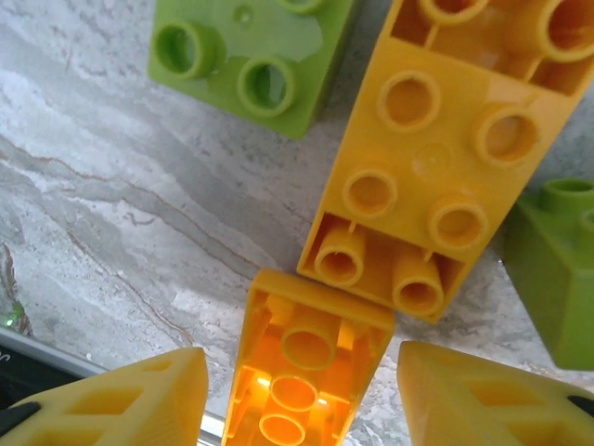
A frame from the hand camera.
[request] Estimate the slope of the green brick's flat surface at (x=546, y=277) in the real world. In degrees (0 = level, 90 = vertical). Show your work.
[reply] Normal (right, down, forward): x=-0.97, y=0.01, z=0.23
Up: x=-0.23, y=0.42, z=-0.88
Result: 89°
